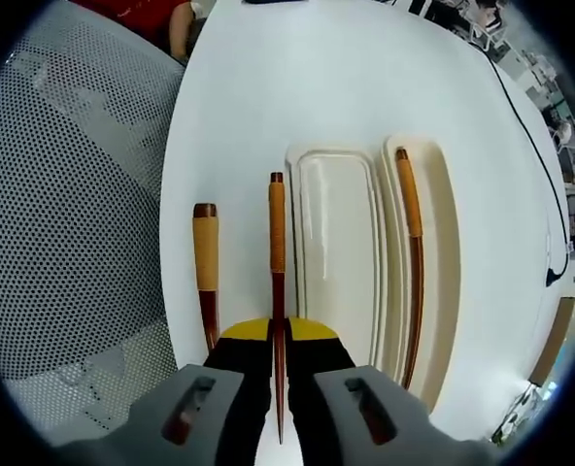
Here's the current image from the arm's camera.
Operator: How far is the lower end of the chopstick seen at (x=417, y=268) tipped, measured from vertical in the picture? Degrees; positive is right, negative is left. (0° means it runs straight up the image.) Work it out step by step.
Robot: Ends: lower (x=404, y=388); upper (x=398, y=148)
Result: 1
